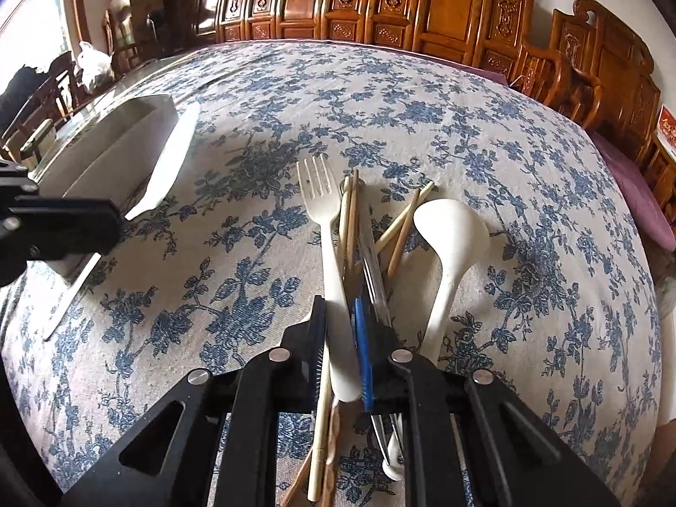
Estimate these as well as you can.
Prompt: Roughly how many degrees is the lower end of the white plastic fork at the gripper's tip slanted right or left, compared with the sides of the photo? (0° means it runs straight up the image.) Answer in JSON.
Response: {"direction": "right", "degrees": 8}

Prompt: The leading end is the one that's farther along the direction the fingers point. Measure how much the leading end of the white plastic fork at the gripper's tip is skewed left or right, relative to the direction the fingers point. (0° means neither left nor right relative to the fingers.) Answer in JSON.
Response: {"direction": "left", "degrees": 8}

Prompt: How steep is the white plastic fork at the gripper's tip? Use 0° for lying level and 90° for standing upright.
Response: 7°

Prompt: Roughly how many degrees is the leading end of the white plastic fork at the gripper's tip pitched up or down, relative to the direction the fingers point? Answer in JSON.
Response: {"direction": "up", "degrees": 32}

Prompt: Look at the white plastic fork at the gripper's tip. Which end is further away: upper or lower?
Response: upper

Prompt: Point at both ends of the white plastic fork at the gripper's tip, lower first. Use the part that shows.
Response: x=350, y=401 and x=317, y=156

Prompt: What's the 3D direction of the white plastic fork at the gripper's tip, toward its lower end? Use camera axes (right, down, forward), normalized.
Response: (0.12, 0.76, -0.64)

